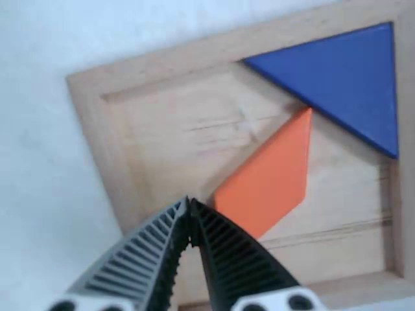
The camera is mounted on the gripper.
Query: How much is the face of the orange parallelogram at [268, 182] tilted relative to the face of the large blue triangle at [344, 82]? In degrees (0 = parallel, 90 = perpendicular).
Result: 3°
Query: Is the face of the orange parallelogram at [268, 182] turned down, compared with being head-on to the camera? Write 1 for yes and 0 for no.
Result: 1
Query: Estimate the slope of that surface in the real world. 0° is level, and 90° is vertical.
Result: 5°
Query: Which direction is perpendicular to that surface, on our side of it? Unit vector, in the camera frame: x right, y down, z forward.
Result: (0.03, 0.30, -0.95)
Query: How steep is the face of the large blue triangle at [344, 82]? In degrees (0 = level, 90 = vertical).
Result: 2°
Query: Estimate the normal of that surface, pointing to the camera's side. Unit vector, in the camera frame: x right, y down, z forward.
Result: (-0.01, 0.27, -0.96)
